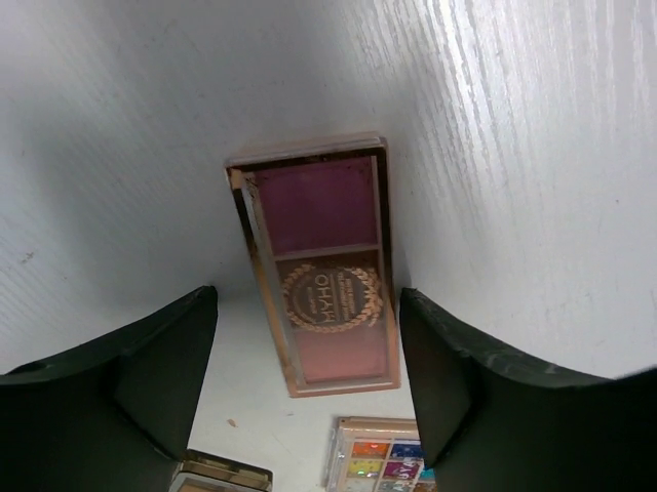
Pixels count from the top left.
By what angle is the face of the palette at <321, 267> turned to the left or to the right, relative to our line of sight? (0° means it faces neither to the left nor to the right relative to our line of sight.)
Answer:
right by 1 deg
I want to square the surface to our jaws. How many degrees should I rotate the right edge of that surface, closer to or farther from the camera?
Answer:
turn it closer to the camera by 1 deg
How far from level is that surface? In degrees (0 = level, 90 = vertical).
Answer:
1 deg
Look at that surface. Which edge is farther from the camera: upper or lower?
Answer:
lower
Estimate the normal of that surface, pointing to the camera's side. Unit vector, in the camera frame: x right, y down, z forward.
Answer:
(0.02, 0.52, -0.85)
